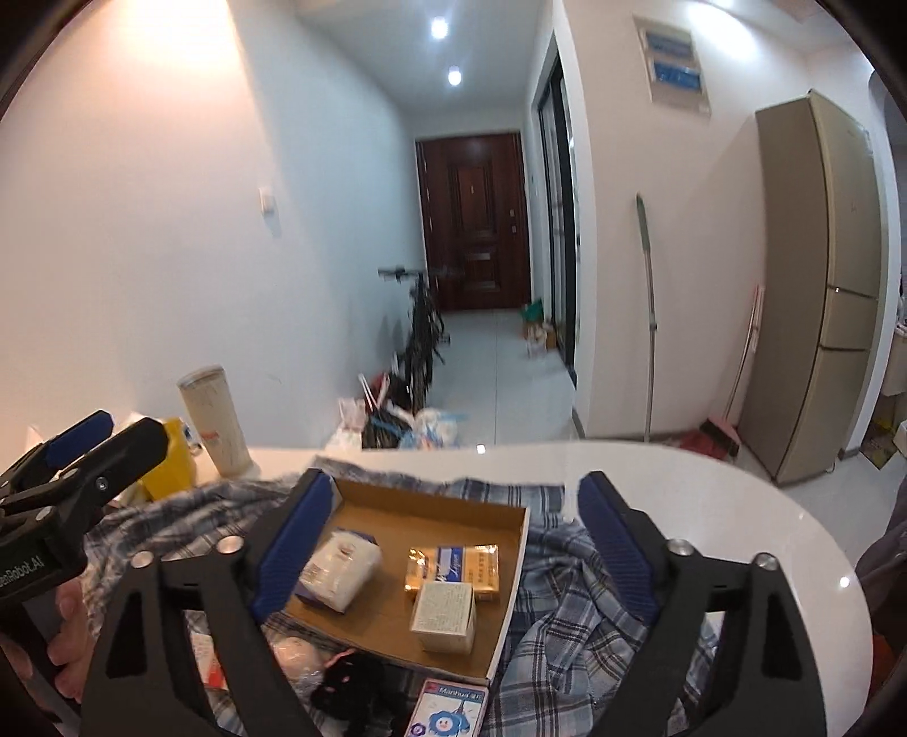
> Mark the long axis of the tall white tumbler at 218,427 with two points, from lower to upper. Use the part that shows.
242,483 and 199,369
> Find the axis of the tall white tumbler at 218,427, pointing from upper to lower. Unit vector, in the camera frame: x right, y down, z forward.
(0.05, 0.92, 0.38)
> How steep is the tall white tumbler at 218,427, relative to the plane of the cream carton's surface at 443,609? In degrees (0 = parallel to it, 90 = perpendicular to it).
86°
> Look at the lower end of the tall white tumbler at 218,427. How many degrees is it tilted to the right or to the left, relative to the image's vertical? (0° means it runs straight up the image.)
Right by 21°
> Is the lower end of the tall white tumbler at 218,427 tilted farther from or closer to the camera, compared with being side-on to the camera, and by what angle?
Farther by 24°
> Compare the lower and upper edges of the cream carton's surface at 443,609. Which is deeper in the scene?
Upper
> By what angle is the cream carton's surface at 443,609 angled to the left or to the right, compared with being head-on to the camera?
Left by 7°
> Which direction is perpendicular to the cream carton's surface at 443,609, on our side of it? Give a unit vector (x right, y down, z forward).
(-0.10, -0.90, -0.42)
